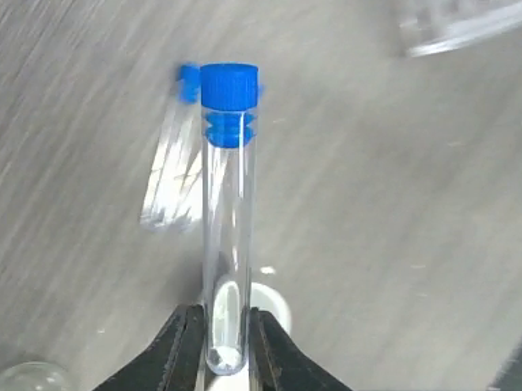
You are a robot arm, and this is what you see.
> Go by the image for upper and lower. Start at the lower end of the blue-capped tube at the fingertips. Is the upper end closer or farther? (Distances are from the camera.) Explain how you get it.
Ends: upper column 228, row 64; lower column 226, row 374
Axis, lower to upper (right, down, forward): [0.04, -0.92, -0.40]
Result: Closer
